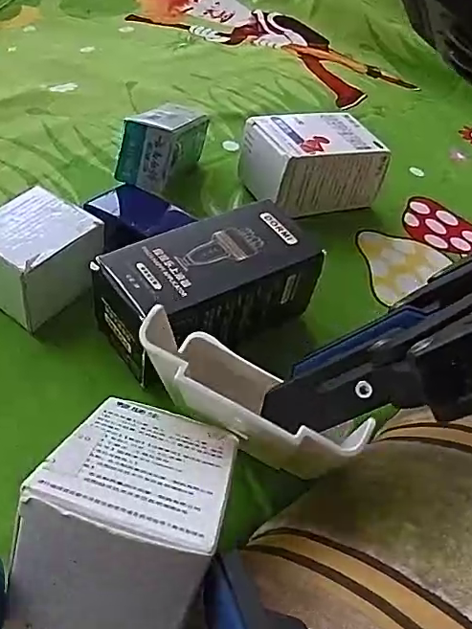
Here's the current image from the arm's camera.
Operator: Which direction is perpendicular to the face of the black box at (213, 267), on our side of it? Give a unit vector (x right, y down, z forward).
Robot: [0.17, -0.65, -0.74]
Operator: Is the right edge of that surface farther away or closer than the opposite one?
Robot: Farther away
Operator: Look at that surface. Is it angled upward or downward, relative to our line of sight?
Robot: Upward
